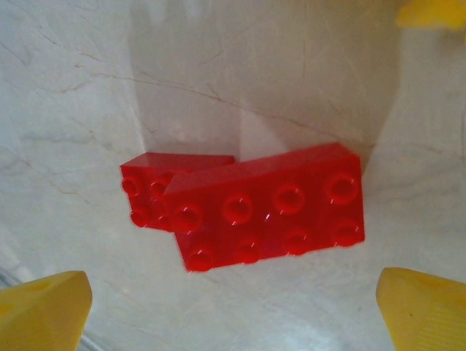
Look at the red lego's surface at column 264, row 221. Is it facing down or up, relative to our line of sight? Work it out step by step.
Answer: Normal (right, down, forward): (-0.04, 0.27, -0.96)
Result: Down
